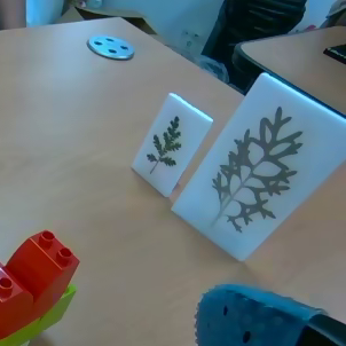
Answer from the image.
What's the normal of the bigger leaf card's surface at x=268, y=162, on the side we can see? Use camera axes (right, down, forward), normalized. [-0.49, 0.27, -0.83]
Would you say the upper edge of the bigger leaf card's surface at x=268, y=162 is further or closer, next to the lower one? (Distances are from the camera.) Closer
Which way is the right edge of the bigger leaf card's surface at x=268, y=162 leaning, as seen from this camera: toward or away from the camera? Toward
